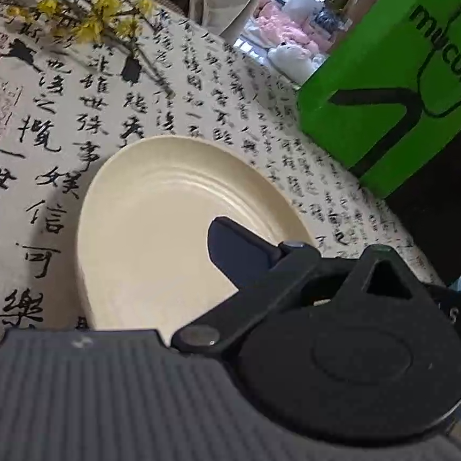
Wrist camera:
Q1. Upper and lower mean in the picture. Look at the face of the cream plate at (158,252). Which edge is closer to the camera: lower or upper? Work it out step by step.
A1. Normal (right, down, forward): (0.64, -0.44, -0.63)
Result: the lower edge

